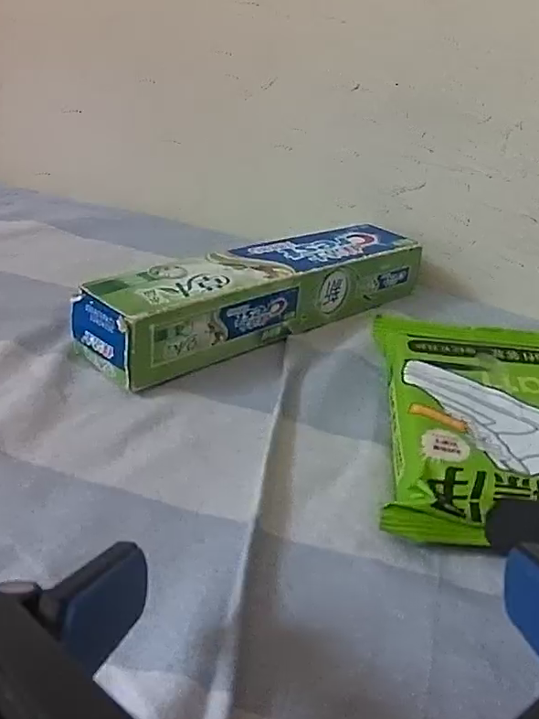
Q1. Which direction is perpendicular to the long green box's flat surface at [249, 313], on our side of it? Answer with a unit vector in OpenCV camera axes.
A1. x=0.72, y=0.34, z=-0.60

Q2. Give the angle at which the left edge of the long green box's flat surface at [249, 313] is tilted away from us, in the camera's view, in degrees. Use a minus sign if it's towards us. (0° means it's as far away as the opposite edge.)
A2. -47

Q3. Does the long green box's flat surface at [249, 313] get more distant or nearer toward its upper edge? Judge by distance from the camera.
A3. nearer

